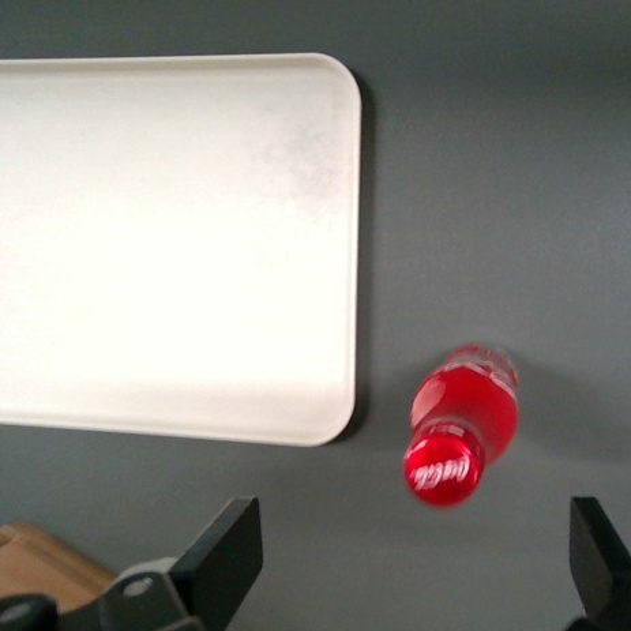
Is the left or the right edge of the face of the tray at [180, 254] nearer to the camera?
Right
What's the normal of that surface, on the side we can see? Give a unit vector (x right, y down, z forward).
[-0.33, 0.04, -0.94]
